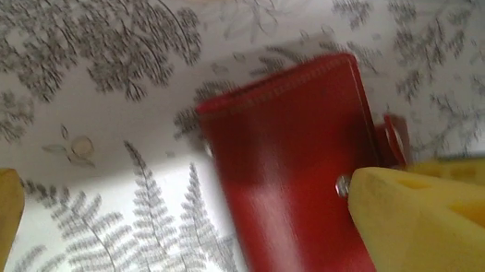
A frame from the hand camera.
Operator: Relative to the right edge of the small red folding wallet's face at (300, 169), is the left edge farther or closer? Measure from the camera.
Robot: closer
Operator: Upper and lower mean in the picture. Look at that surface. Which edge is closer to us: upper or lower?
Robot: upper
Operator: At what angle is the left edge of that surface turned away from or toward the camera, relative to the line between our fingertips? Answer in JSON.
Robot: {"direction": "toward", "degrees": 18}
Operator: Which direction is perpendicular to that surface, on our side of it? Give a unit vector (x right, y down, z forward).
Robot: [0.41, 0.16, -0.90]
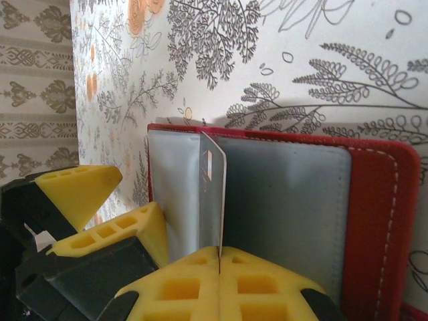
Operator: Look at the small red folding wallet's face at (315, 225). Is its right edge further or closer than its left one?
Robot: closer
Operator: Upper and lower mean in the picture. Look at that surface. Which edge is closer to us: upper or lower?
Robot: upper
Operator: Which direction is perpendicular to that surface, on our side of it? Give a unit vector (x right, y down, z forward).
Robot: [-0.78, 0.10, -0.62]
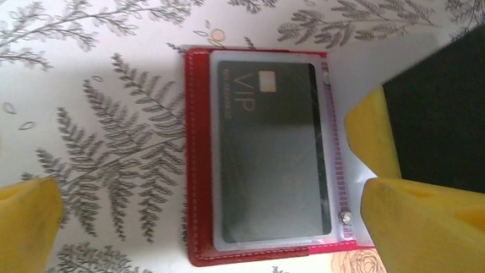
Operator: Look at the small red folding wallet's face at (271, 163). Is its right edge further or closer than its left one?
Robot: further
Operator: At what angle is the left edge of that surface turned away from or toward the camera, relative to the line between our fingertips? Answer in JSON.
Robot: {"direction": "toward", "degrees": 11}
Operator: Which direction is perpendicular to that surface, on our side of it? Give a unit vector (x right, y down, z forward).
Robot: [0.25, -0.07, -0.97]
